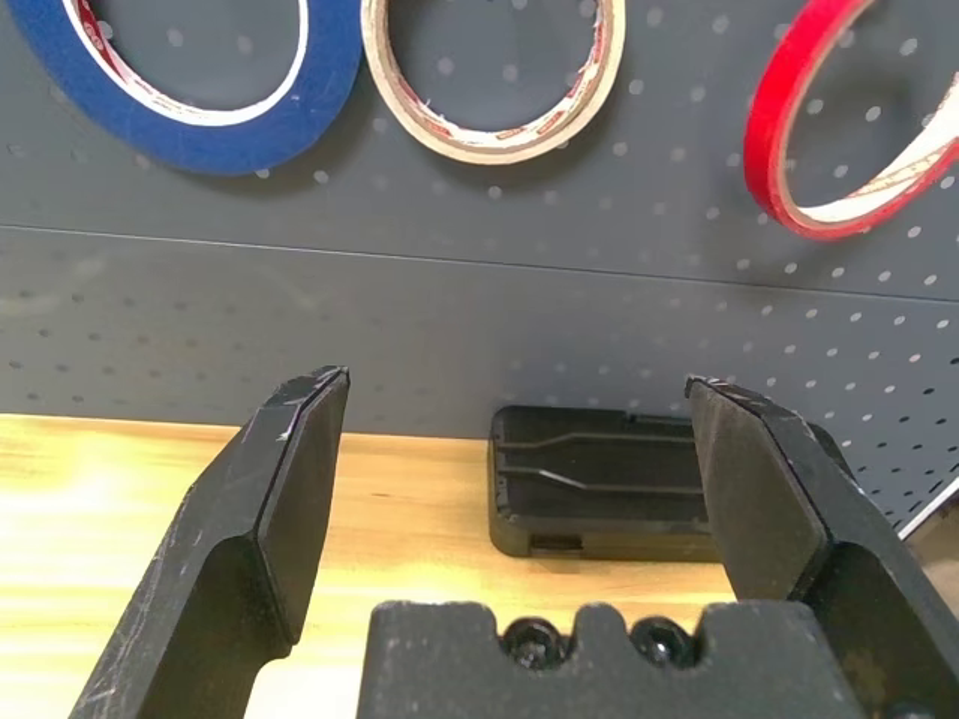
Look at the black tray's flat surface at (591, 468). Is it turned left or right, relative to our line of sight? Right.
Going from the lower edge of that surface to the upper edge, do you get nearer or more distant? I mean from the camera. More distant.
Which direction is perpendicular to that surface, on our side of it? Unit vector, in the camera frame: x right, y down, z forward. [0.11, -0.71, -0.70]
